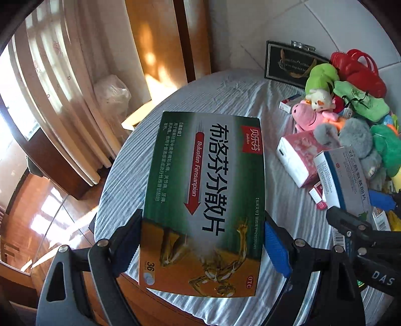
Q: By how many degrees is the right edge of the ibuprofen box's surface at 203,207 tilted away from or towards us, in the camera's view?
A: away by 1 degree
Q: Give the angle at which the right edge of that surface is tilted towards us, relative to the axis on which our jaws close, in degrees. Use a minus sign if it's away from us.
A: 2
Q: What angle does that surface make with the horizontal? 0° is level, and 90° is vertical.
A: 18 degrees
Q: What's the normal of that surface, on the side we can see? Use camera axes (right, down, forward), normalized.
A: [-0.01, -0.38, -0.93]
